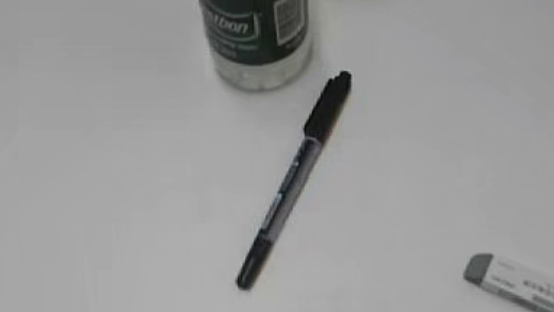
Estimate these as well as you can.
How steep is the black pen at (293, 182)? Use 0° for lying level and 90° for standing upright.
2°
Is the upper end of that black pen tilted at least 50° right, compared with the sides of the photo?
no
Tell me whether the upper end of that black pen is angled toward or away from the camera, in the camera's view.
away
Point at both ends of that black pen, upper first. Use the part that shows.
(346, 71) and (243, 289)
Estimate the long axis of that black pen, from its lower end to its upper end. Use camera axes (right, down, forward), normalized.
(0.40, -0.80, 0.45)
